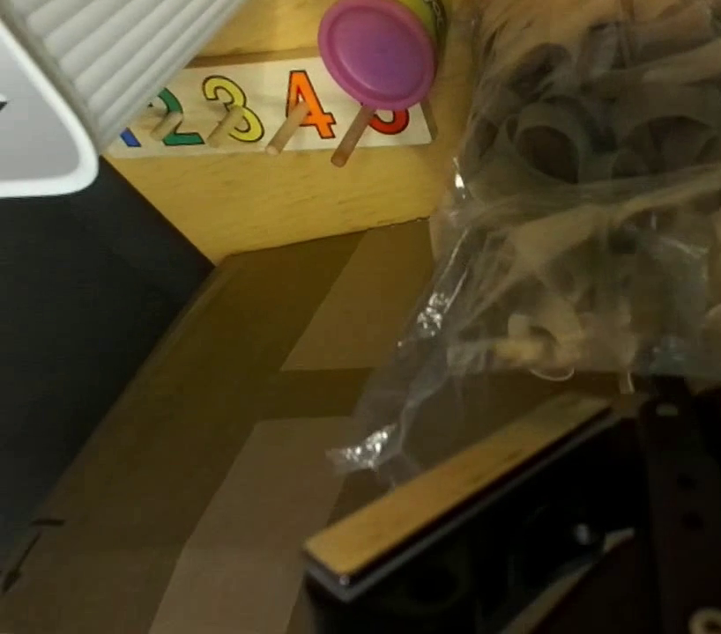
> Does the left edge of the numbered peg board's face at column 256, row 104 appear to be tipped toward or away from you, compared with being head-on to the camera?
Away.
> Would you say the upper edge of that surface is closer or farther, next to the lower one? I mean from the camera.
Closer.
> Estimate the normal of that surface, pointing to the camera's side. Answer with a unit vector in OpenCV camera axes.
x=-0.35, y=0.72, z=-0.59
